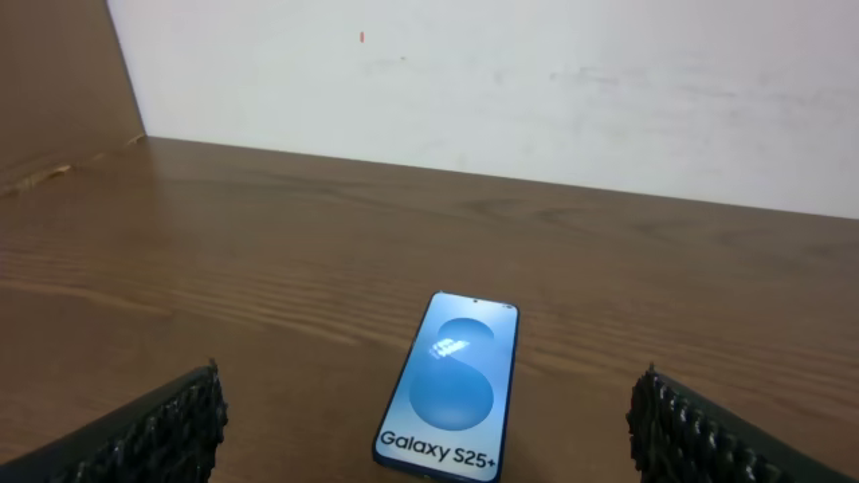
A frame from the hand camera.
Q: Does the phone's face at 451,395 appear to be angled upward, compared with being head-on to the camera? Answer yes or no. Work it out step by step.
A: Normal (right, down, forward): x=0.03, y=-0.84, z=-0.54
Result: yes
